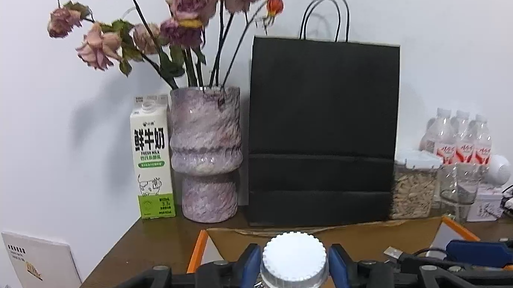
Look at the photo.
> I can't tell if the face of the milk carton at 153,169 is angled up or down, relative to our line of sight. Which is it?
Down
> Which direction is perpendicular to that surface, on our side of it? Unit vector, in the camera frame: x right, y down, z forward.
[0.19, 0.14, -0.97]
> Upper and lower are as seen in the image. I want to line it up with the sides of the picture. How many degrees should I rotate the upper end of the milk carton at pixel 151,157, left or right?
Turn it right by 8°
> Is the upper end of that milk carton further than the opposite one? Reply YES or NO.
NO
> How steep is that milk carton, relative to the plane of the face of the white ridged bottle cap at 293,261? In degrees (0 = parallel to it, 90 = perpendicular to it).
68°
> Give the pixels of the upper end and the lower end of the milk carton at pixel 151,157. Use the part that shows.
146,95 and 162,218
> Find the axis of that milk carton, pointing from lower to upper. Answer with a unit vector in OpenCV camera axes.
[-0.06, -0.99, -0.15]
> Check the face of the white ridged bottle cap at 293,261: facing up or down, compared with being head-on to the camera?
Up
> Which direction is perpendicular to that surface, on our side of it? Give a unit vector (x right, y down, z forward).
[-0.12, -0.86, -0.50]
